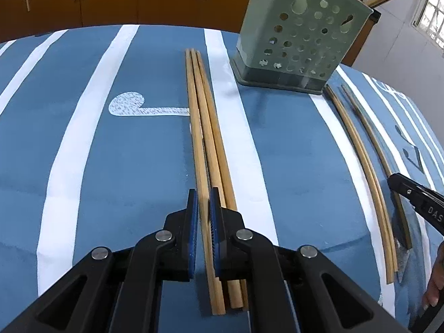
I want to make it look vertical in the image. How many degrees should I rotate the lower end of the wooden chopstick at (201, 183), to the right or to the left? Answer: turn it 6 degrees to the left
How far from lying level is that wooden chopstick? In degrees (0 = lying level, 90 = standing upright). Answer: 0 degrees
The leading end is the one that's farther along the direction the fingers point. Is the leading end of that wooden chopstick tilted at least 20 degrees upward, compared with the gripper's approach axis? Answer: yes
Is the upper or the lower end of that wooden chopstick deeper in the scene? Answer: the upper end
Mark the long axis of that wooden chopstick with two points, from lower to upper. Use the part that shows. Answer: (216, 315) and (188, 49)
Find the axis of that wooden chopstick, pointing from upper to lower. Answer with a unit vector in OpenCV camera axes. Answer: (0.15, 0.86, -0.48)
